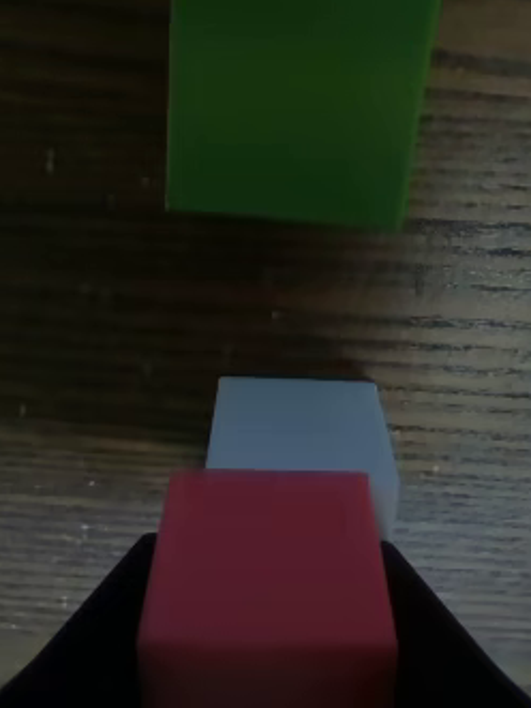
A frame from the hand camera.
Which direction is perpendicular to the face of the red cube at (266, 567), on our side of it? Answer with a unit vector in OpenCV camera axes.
(0.03, -0.84, -0.54)
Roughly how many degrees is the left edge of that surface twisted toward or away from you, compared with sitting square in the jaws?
0°
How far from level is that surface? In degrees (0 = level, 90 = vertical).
84°
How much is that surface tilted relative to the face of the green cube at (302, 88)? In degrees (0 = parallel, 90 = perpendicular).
86°
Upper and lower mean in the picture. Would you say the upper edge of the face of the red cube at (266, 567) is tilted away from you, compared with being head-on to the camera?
yes
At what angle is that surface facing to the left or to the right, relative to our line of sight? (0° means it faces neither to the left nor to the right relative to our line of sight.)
2° to the right
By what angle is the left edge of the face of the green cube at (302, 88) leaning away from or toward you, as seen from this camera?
4° toward me
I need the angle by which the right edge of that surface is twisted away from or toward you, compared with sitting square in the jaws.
2° away from me
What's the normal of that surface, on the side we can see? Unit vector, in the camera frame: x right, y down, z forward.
(0.02, 0.48, -0.88)
